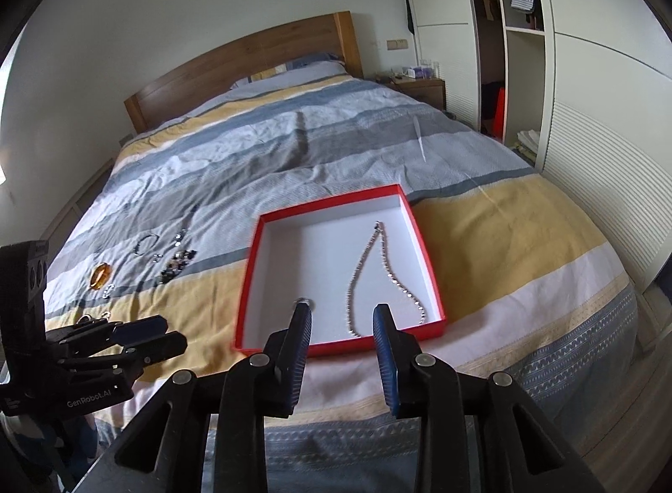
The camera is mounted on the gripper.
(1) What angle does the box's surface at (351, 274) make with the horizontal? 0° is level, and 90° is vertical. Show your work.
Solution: Normal (right, down, forward): [-0.23, -0.65, -0.73]
Up: [-0.22, -0.69, -0.70]
Result: 3°
